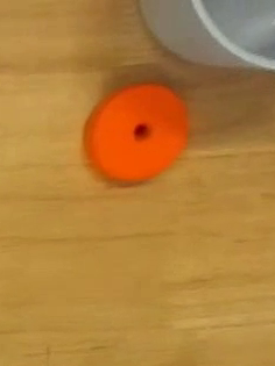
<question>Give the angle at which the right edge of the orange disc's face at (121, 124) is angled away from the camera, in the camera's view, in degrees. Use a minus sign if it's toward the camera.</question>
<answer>21</answer>
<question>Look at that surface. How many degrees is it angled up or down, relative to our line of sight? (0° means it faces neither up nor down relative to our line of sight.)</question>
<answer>0 deg.</answer>
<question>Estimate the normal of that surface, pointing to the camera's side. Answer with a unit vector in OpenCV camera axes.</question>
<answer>x=0.38, y=0.05, z=-0.92</answer>
